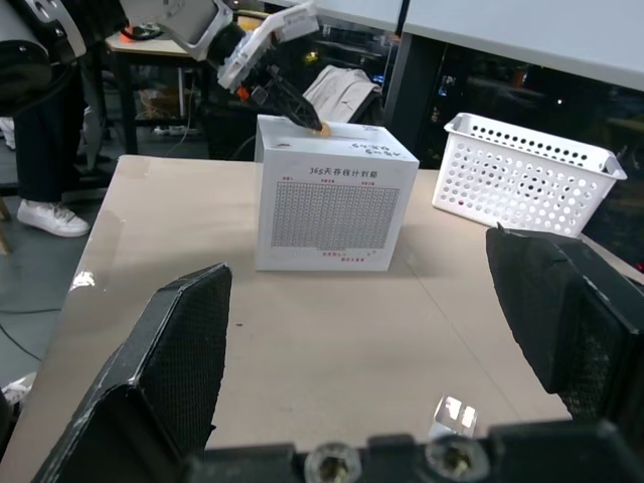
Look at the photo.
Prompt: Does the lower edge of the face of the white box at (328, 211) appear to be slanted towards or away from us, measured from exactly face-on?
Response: away from us

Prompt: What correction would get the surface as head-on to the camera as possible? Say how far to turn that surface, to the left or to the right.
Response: turn it to the left by 9°

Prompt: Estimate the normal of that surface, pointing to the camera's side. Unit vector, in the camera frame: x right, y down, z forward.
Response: x=0.13, y=0.43, z=-0.89

